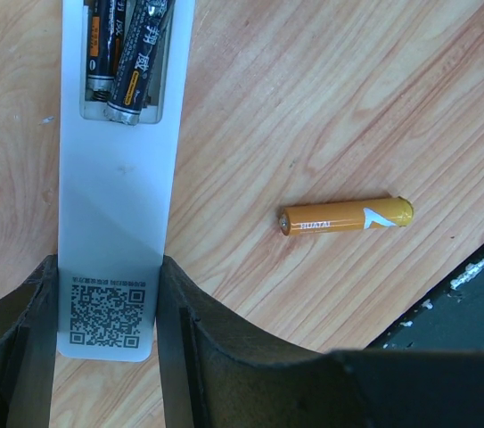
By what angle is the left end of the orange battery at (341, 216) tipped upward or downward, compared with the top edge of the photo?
6 degrees downward
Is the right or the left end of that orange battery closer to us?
The left end
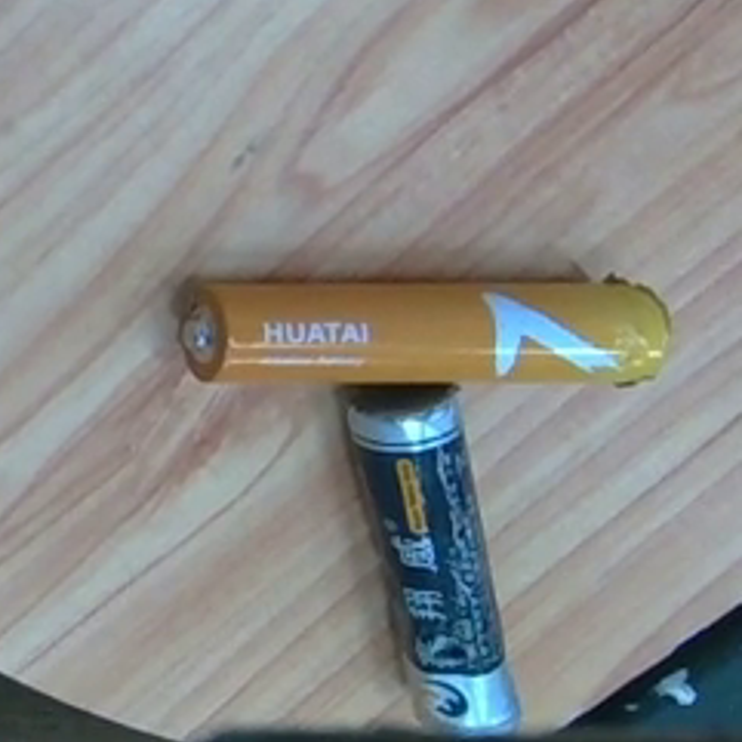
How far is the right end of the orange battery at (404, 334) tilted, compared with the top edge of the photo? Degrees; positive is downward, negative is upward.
1
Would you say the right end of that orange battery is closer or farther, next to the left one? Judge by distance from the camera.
Farther
